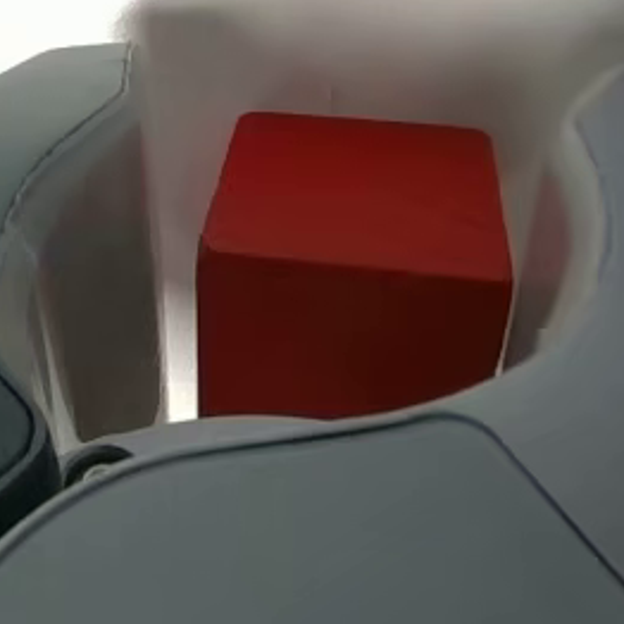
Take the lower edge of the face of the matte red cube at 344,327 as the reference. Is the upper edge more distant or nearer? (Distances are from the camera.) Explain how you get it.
Normal (right, down, forward): x=-0.08, y=0.59, z=-0.81
Result: Nearer.
